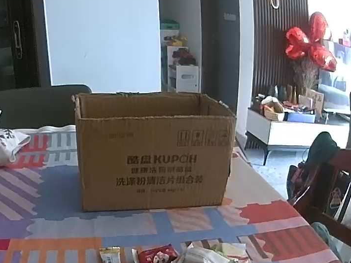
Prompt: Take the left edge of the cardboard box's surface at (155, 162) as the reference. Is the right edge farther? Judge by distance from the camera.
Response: Yes

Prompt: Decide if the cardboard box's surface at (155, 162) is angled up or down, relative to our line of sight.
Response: Down

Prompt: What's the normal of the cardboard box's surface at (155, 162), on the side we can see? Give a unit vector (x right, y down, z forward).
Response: x=0.26, y=0.36, z=-0.90

